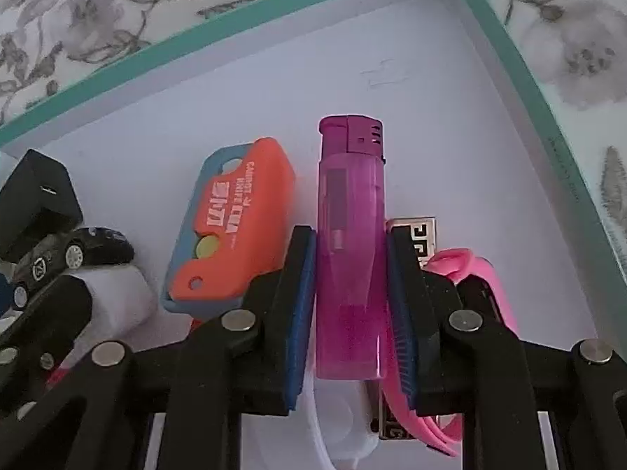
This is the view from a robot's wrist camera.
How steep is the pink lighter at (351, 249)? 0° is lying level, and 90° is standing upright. 1 degree
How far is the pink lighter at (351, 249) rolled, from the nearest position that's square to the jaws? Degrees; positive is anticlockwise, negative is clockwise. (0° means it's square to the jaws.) 2
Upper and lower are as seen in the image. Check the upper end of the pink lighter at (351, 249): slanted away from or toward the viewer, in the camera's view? Away
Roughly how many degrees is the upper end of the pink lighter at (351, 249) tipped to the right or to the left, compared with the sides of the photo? 1 degree left
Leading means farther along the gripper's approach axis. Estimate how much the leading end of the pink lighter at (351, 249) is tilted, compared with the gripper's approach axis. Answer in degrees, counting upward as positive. 49
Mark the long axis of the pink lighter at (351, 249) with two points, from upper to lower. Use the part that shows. (347, 115) and (354, 381)
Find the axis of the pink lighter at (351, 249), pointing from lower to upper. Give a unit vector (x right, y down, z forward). [0.00, -0.98, 0.21]
